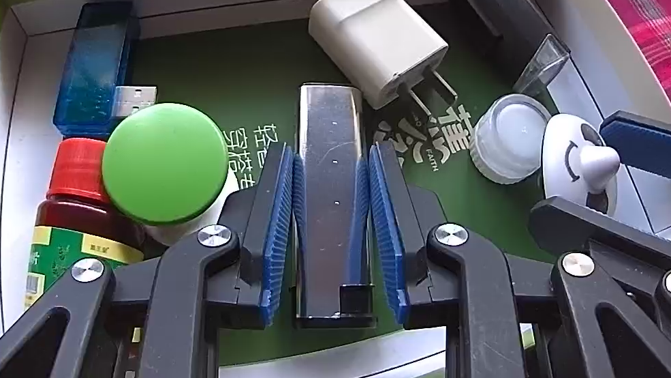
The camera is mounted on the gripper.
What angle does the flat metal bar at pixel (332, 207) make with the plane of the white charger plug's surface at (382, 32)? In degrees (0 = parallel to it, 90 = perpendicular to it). 3 degrees
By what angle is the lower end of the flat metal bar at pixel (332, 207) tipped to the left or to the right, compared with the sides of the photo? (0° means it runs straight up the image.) 0 degrees
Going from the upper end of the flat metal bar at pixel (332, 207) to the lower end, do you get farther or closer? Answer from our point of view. closer
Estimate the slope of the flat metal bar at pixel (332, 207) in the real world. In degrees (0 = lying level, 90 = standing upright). 0 degrees
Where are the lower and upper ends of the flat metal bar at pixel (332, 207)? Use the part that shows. (332, 328) and (331, 83)
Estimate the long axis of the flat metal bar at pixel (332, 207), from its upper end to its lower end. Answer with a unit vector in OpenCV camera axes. [0.01, 0.95, -0.32]
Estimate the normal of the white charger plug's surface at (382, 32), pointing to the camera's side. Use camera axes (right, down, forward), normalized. [0.16, -0.28, -0.95]
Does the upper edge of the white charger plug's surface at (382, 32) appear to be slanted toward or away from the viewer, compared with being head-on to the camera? away
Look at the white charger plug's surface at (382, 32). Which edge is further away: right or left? right
